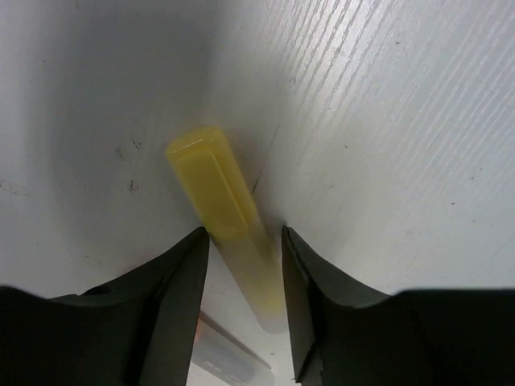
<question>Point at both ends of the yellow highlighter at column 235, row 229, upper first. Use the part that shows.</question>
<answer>column 187, row 133 and column 284, row 329</answer>
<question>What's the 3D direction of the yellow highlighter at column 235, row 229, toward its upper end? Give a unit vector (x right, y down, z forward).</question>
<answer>x=-0.32, y=-0.79, z=-0.52</answer>
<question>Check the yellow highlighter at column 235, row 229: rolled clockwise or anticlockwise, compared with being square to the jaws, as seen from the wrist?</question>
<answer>anticlockwise</answer>
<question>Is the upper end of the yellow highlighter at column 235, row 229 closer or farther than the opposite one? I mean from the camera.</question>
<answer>closer</answer>
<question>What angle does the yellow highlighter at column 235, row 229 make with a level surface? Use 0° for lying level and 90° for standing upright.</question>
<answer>2 degrees</answer>
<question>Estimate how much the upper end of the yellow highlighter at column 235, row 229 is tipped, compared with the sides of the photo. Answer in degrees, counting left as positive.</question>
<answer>26</answer>
